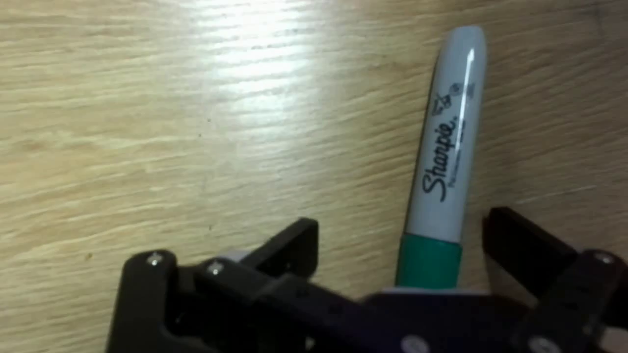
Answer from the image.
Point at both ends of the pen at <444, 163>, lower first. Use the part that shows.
<424, 292> and <465, 26>
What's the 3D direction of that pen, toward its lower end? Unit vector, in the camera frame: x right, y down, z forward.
(-0.18, 0.98, -0.09)
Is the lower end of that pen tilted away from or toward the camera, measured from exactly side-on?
toward the camera
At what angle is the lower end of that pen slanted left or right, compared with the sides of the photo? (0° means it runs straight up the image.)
left by 9°
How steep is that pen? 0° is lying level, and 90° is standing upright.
1°
